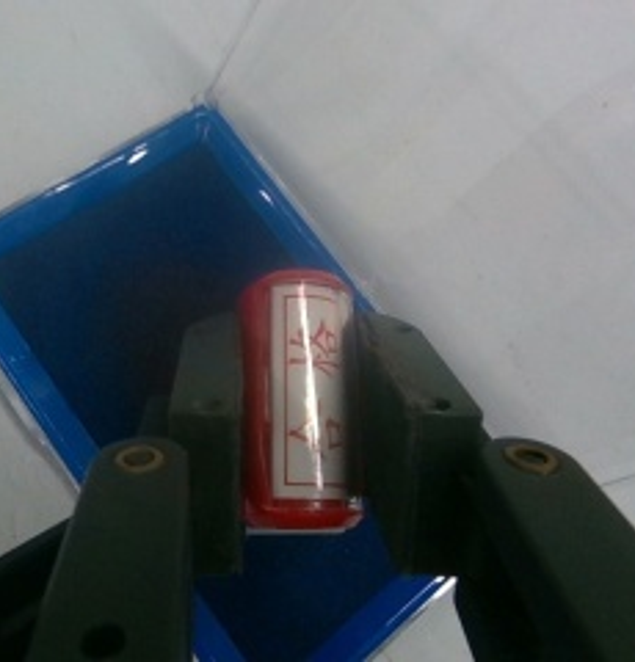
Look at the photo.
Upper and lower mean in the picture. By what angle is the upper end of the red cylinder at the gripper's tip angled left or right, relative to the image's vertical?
left by 1°
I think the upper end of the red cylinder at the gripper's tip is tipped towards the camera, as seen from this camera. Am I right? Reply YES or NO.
NO
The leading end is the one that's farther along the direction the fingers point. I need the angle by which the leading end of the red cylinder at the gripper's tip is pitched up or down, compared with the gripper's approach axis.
up by 55°
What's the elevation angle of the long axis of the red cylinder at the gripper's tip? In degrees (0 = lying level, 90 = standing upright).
2°
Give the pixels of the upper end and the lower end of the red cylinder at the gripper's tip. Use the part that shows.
(295, 271) and (298, 530)
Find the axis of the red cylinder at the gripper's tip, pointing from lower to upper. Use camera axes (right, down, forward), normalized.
x=-0.02, y=-0.95, z=0.31
